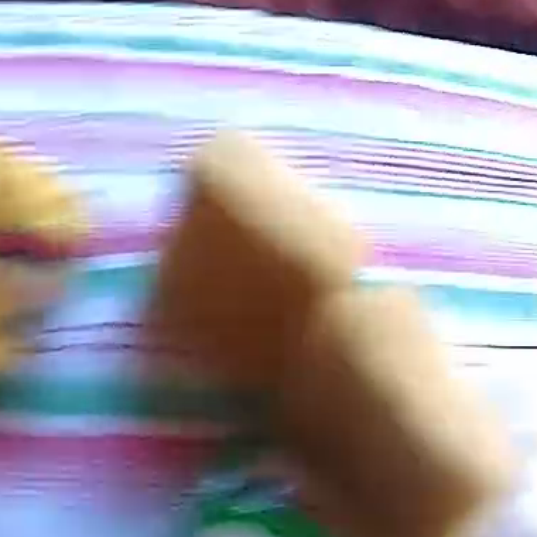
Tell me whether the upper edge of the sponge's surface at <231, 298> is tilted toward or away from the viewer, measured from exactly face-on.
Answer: Toward.
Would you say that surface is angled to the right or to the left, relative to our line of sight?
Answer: Left.
